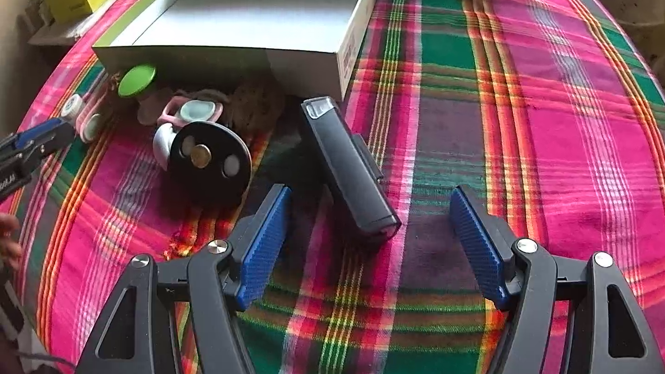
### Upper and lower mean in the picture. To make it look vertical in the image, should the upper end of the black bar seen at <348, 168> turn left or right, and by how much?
Turn it right by 26°.

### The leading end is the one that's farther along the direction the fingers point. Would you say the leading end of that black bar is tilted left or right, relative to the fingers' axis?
Left.

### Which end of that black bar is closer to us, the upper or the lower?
Lower.

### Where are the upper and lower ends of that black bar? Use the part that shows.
<313, 96> and <385, 240>

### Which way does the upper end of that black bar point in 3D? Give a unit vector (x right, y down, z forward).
x=-0.37, y=-0.83, z=0.42

